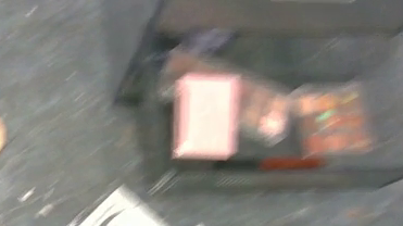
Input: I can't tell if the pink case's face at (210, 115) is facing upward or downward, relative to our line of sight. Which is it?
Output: upward
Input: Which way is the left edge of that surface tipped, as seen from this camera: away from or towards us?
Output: towards us
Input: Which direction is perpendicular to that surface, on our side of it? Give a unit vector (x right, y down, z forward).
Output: (0.38, -0.33, -0.87)
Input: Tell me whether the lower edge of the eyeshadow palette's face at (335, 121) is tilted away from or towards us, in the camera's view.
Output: towards us
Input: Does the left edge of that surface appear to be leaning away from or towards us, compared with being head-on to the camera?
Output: towards us
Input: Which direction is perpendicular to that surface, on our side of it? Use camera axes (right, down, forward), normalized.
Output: (0.38, -0.45, -0.81)
